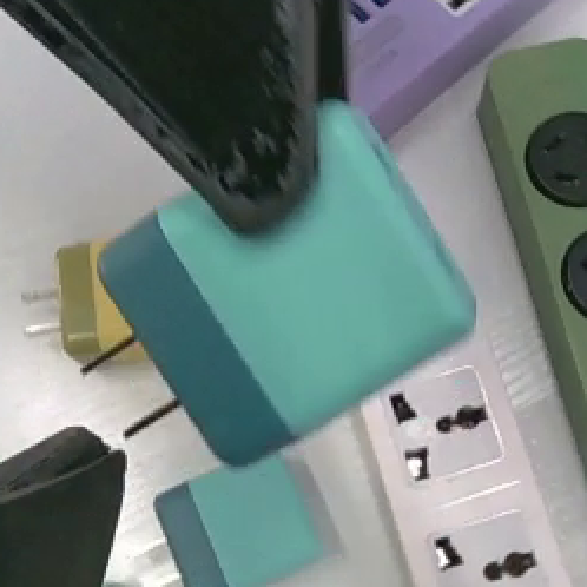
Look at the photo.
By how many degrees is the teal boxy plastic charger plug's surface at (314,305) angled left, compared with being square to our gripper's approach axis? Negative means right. 6
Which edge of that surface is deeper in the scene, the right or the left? The left edge.
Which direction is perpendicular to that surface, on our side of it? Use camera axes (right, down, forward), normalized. x=-0.17, y=0.19, z=-0.97
